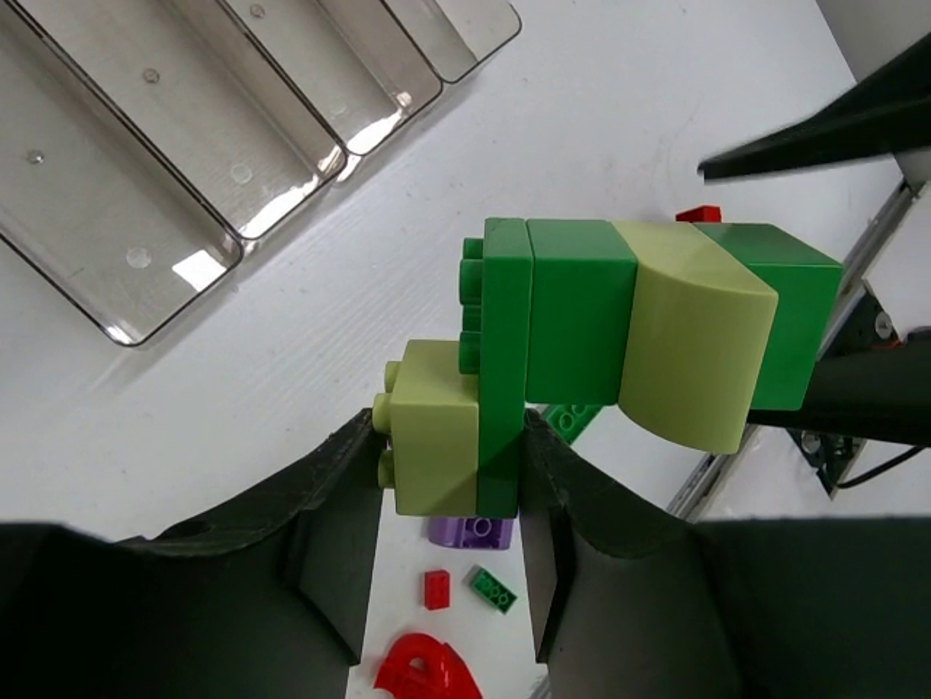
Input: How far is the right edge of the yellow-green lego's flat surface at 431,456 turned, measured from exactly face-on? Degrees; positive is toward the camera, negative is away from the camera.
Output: 4
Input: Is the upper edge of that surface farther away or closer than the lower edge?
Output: closer
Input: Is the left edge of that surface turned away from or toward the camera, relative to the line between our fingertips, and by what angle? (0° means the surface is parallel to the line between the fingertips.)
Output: 0°
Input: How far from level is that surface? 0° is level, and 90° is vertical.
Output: 36°
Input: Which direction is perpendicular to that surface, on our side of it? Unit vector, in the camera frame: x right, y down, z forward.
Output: (0.00, 0.42, -0.91)
